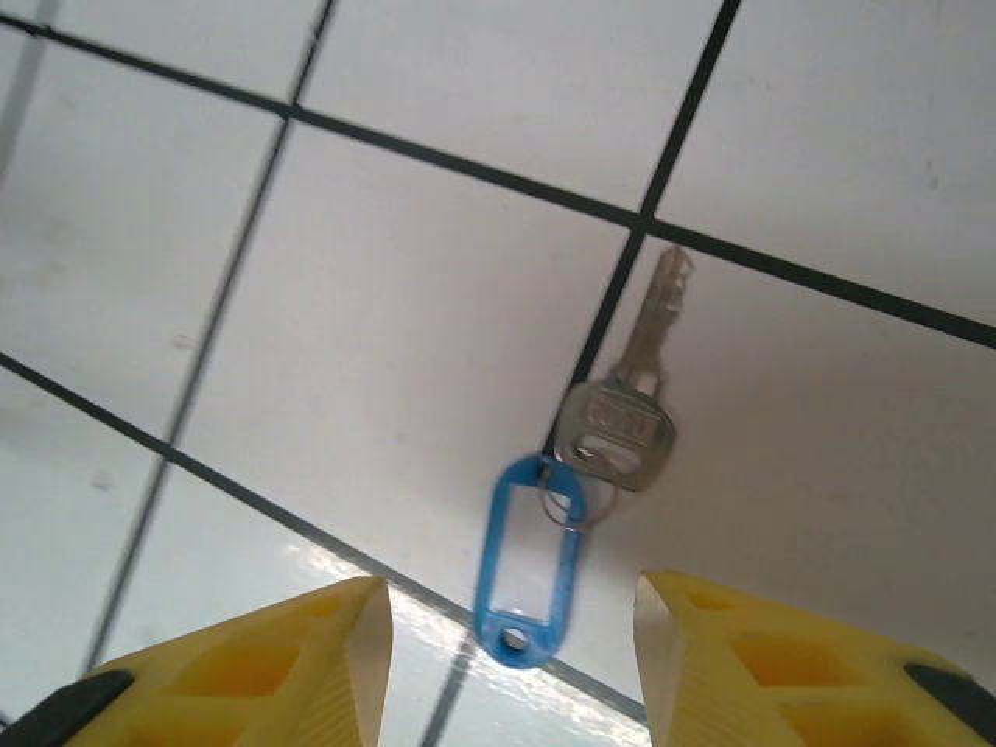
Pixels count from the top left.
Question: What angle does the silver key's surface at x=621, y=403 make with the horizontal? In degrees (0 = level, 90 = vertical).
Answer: 0°

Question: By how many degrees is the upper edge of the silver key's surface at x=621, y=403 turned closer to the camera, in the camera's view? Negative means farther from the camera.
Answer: 0

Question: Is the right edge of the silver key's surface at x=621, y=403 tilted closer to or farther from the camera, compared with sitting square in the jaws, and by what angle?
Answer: 15° closer

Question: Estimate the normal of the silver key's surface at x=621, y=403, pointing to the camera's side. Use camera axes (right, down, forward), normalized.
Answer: [-0.28, -0.05, -0.96]

